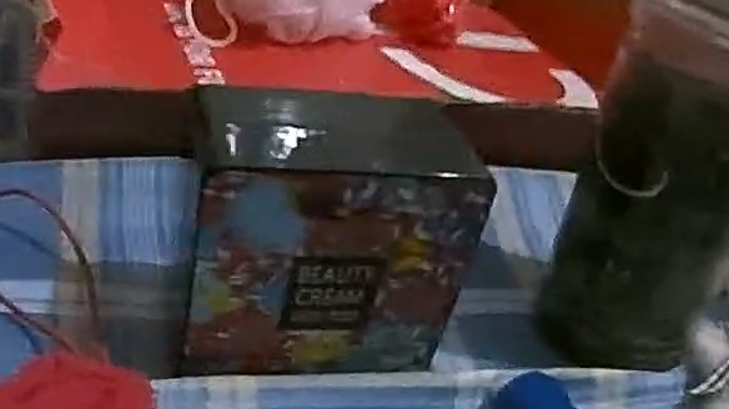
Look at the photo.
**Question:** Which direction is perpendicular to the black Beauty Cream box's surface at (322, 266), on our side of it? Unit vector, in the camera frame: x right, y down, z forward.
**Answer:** [0.28, 0.55, -0.79]

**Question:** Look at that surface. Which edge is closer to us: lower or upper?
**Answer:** Upper

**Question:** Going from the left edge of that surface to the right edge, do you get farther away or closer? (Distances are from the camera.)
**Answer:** Farther away

